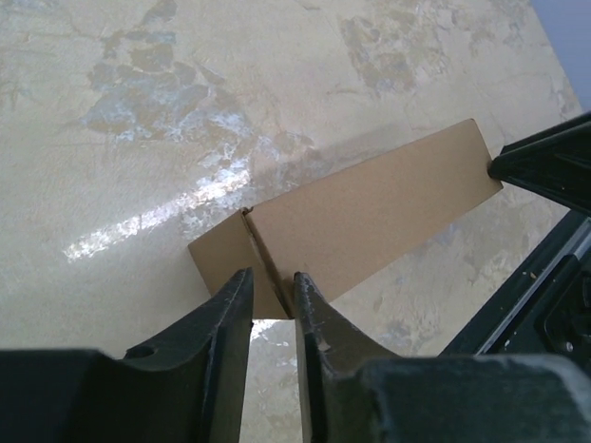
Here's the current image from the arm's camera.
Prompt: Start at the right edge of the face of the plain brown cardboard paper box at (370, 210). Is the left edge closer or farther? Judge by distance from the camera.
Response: Closer

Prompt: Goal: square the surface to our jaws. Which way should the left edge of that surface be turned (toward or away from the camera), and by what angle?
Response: Turn it 27° away from the camera

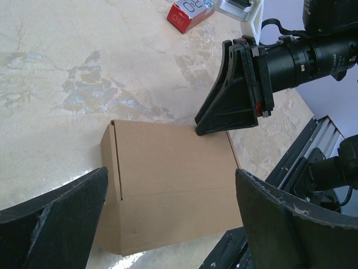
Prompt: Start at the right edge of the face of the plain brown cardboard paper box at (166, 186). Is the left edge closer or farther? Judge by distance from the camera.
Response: Closer

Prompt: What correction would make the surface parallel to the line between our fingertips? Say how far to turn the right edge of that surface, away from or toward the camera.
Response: Turn it 29° toward the camera

